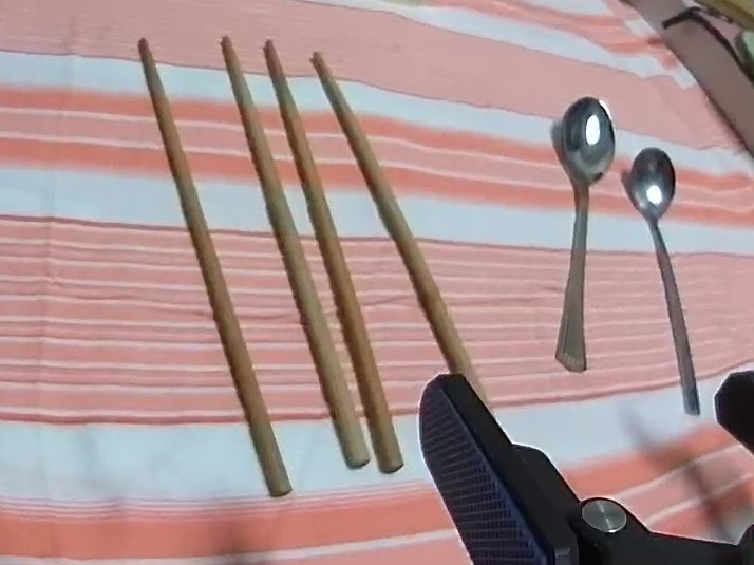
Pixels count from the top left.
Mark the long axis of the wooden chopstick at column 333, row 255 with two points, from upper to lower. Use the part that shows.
column 266, row 41 and column 391, row 472
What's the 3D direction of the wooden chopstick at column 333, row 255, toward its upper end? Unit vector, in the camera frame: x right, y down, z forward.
(-0.27, -0.81, 0.52)
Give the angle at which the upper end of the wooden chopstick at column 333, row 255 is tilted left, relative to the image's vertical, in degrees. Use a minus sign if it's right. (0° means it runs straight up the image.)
16
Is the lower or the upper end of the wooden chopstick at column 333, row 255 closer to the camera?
lower
